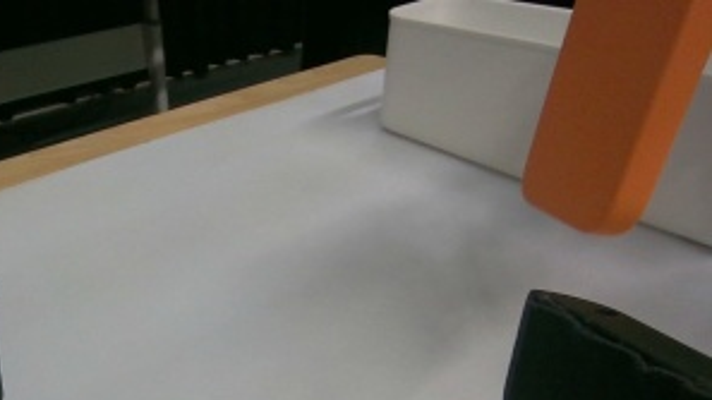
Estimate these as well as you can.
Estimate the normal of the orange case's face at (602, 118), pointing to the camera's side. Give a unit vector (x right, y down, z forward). (-0.97, -0.12, -0.20)
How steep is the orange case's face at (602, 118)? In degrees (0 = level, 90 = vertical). 85°
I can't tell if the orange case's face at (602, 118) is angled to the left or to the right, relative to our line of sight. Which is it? to the left
